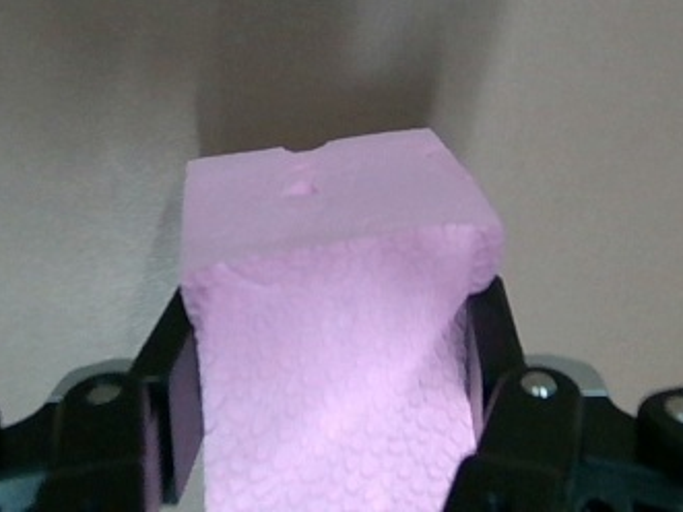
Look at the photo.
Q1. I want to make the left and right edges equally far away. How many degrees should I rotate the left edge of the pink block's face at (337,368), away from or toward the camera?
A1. turn it away from the camera by 9°

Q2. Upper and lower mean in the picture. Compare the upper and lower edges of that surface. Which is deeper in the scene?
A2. the lower edge

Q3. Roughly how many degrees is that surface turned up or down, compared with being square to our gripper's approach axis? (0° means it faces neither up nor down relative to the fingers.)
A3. down by 1°

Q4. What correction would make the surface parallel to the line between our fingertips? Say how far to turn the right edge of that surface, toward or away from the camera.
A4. turn it toward the camera by 11°

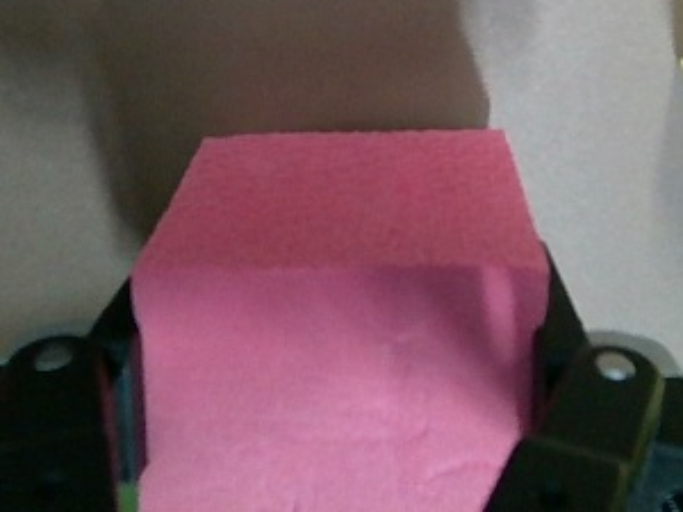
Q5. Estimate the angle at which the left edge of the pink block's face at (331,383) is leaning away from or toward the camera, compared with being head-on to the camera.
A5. away from the camera by 2°

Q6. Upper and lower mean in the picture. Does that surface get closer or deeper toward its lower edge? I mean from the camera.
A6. deeper

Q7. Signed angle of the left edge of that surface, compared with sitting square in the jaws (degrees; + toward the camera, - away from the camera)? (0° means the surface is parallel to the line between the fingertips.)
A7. 3

